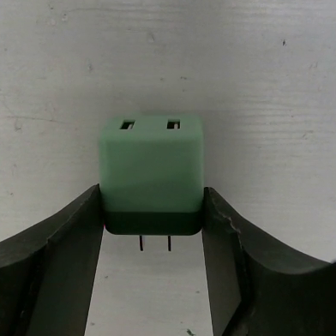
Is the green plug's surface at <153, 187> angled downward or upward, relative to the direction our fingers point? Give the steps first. Normal (right, down, forward): x=-0.08, y=0.33, z=-0.94
Fingers: x=0.01, y=-0.79, z=0.61
Result: up
